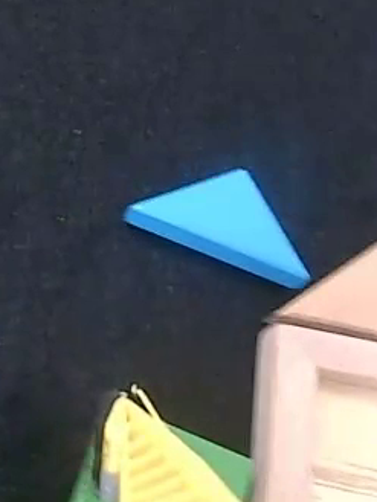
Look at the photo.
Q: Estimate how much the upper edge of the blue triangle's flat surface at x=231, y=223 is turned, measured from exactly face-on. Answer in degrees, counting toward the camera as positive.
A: -27
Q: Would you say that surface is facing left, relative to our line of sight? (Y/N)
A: N
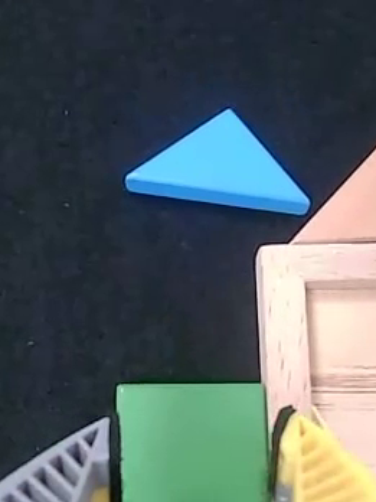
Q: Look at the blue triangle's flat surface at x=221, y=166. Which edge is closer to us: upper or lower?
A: Lower.
